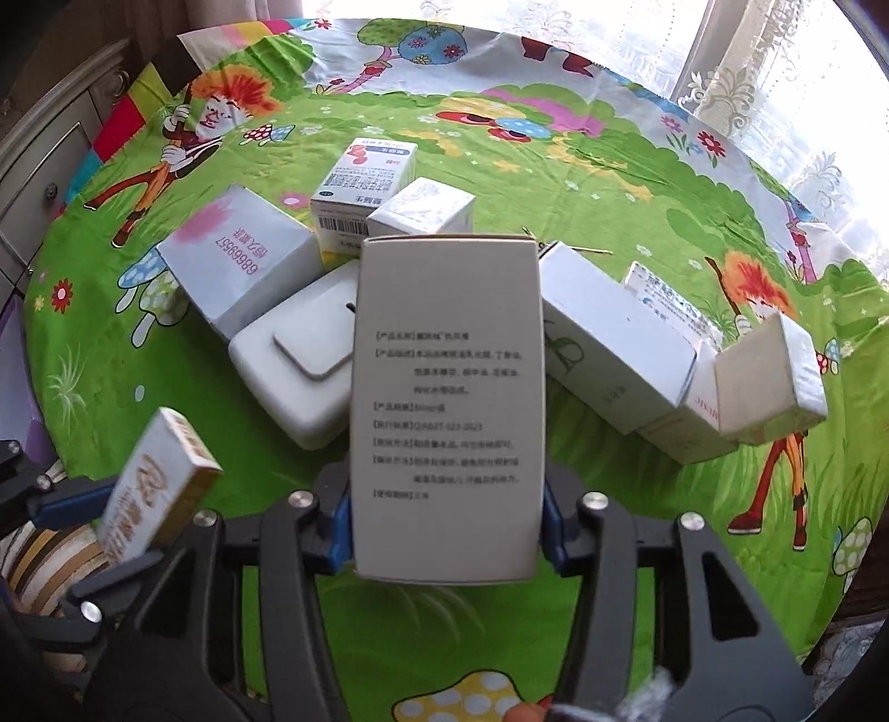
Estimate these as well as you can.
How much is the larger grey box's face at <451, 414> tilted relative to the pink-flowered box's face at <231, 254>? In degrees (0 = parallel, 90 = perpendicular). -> 16 degrees
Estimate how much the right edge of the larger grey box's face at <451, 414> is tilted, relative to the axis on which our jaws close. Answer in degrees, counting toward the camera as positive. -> -3
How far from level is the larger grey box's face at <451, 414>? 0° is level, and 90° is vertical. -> 17 degrees
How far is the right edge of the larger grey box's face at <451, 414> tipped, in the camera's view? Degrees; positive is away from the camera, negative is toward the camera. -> 4
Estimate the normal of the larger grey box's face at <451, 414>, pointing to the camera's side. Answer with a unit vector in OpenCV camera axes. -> [0.04, -0.14, -0.99]
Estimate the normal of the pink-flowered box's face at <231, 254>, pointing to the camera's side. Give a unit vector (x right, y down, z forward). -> [0.09, -0.40, -0.91]
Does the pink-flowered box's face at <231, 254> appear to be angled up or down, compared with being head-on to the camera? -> Up
